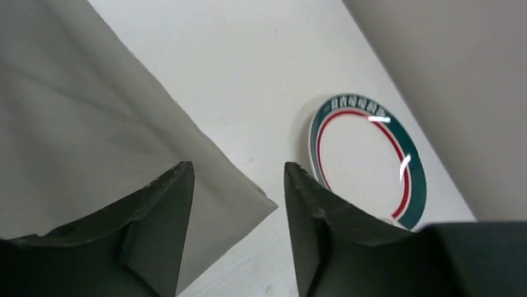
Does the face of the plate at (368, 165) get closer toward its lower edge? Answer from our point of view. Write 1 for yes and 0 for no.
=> 1
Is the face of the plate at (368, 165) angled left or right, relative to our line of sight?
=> Right.
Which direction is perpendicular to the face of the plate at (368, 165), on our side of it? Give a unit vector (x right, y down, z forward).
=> [0.44, -0.35, -0.83]
